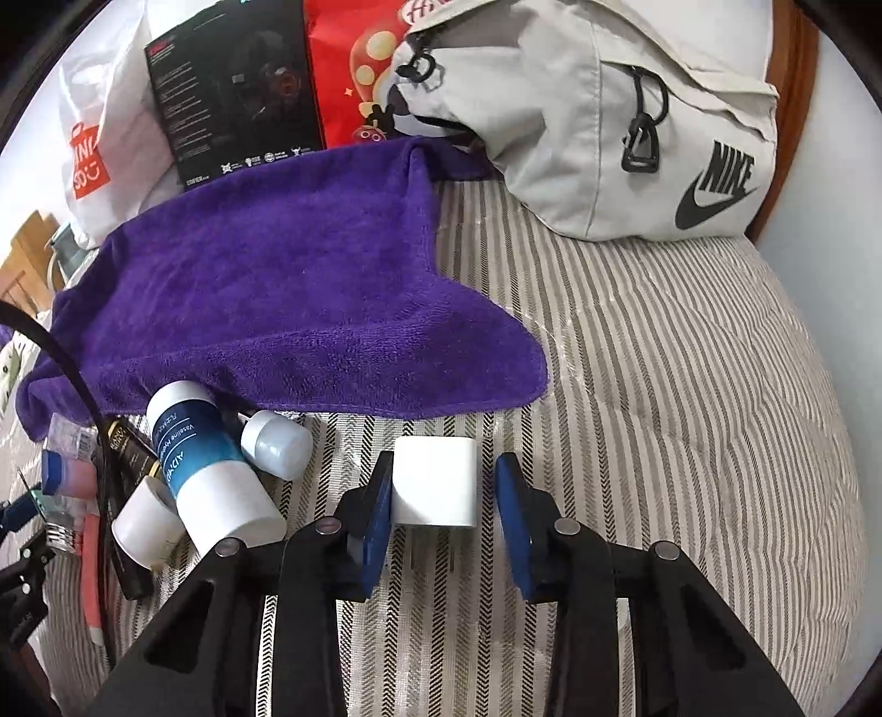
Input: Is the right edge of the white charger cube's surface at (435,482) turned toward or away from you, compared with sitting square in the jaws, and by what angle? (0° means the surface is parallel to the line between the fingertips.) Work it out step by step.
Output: Normal (right, down, forward): x=-0.10, y=-0.41, z=-0.91
Line between the fingertips: x=1.00, y=0.00, z=-0.02
Result: Toward by 5 degrees
